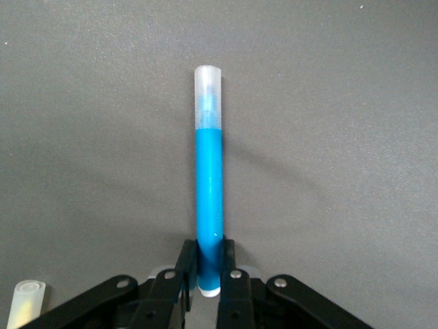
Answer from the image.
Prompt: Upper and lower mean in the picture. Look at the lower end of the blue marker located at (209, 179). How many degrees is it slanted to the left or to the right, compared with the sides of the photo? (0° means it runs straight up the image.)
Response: 1° right

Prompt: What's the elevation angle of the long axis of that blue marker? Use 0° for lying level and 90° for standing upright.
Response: 1°

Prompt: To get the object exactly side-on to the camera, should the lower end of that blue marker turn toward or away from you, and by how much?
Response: turn it 5° toward me

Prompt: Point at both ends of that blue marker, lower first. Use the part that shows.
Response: (211, 297) and (206, 66)

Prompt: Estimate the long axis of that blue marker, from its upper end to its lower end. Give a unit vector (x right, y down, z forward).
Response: x=0.02, y=1.00, z=0.02

